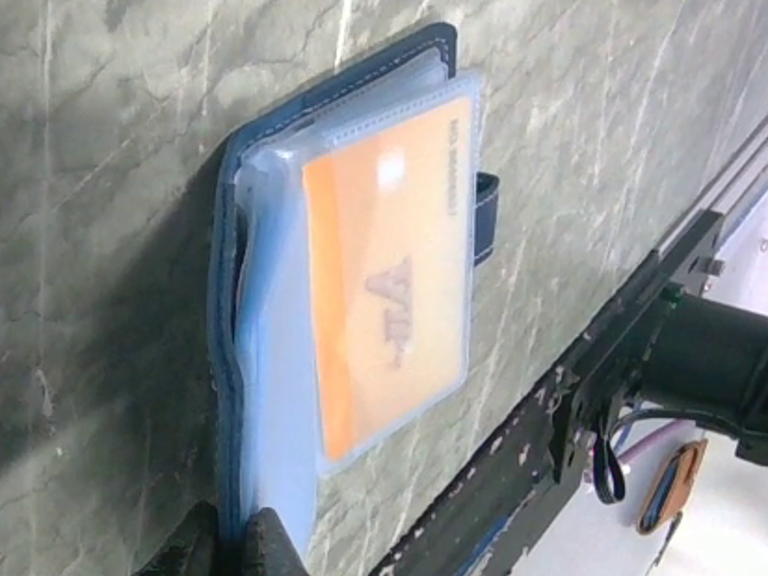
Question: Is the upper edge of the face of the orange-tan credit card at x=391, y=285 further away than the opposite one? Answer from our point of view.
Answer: no

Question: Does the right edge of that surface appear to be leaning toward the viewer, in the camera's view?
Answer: no

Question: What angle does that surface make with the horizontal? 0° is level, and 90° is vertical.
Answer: 6 deg

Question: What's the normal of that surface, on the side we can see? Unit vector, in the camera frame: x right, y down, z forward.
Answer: [0.76, 0.29, -0.58]

